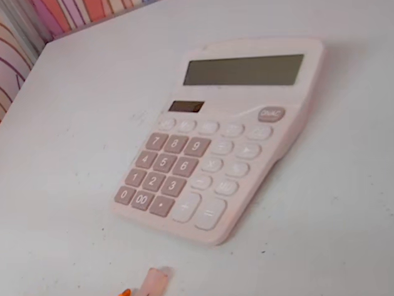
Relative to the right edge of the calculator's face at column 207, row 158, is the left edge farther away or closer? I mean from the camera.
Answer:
farther away
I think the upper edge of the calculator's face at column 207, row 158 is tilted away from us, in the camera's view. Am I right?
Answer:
yes
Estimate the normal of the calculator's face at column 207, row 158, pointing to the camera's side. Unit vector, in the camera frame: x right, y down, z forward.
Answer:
x=-0.43, y=-0.57, z=-0.70
